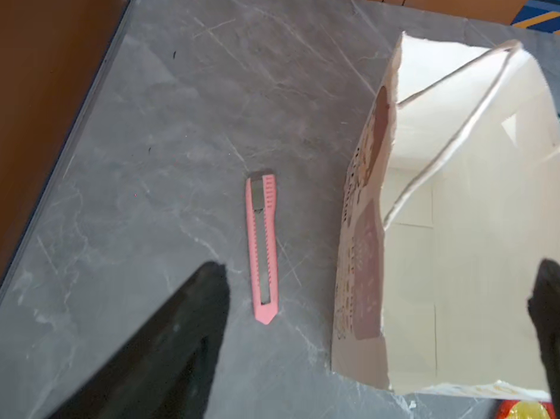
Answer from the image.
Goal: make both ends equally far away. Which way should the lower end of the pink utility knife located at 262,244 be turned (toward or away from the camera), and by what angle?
turn it 7° away from the camera
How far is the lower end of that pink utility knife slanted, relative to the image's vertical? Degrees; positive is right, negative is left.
3
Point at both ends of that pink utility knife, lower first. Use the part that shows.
267,323 and 258,174
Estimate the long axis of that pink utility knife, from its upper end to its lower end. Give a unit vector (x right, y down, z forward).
[0.12, 0.98, -0.18]
